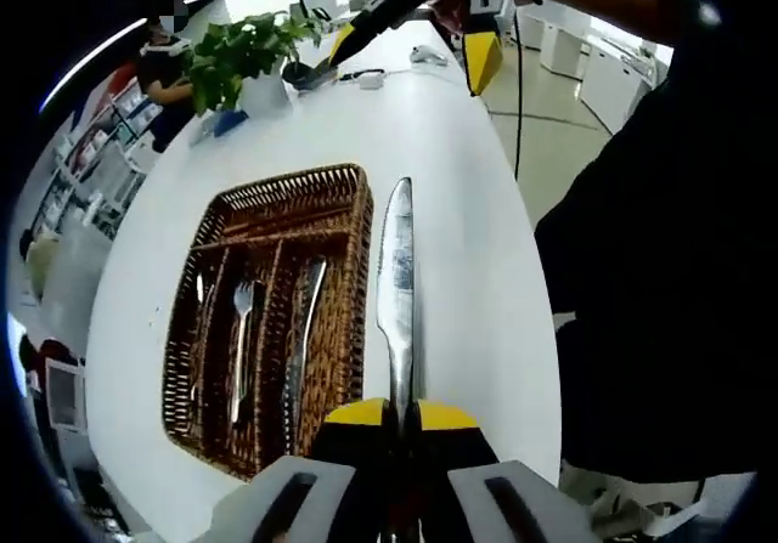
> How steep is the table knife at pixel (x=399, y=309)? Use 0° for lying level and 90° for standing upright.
2 degrees
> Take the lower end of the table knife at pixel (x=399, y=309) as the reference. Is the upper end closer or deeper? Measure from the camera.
deeper
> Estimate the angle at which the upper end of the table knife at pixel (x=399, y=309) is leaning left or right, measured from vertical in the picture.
left by 1 degree
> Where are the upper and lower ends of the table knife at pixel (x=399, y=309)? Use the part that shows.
(x=396, y=178) and (x=403, y=440)
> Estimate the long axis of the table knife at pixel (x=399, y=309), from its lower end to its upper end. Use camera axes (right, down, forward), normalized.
[-0.01, -0.91, 0.41]
